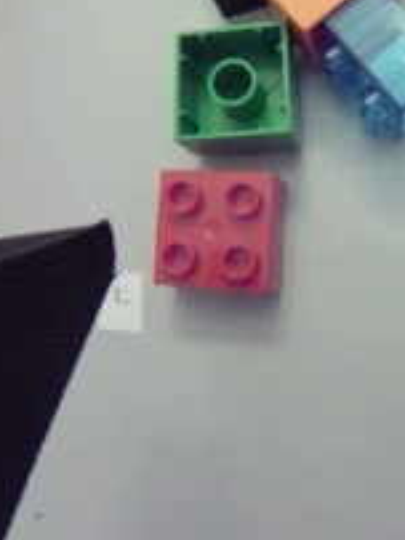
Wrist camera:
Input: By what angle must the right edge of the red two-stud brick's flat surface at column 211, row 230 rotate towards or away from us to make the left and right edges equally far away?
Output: Turn it away from us by 14°.
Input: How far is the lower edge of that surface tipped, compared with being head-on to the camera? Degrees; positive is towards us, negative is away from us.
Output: 5
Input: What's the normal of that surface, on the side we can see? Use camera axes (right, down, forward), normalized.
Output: [-0.26, -0.02, -0.97]
